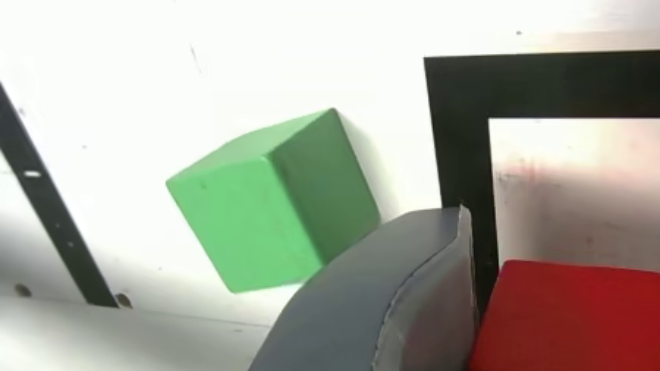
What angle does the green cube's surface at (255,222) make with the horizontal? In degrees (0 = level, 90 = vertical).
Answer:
2°
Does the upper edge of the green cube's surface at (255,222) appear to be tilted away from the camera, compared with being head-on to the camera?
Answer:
no
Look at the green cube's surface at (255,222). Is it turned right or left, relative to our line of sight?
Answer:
left
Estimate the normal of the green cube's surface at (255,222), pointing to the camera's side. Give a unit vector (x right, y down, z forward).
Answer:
[-0.44, 0.41, -0.80]
